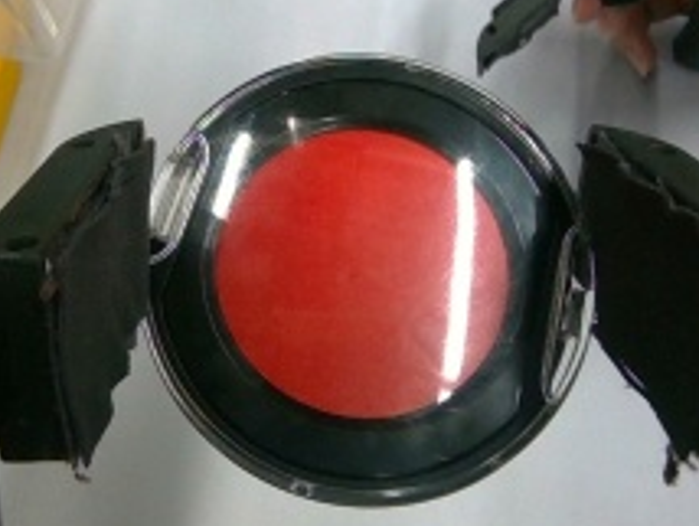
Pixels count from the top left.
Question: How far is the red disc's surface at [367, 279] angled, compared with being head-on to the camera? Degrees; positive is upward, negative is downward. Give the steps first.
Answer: Normal (right, down, forward): (0.10, -0.20, -0.98)
Result: 10

